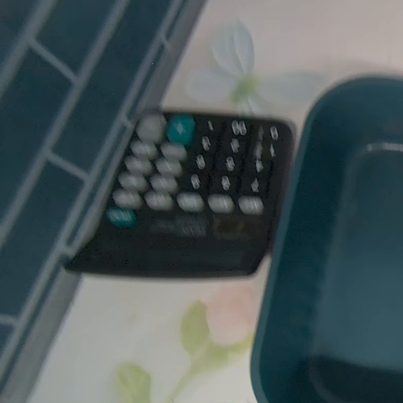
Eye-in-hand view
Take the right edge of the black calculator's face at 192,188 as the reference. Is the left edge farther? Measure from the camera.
Yes.

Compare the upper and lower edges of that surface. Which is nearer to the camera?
Lower.

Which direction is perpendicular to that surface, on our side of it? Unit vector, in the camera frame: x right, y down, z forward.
x=-0.44, y=-0.51, z=-0.74

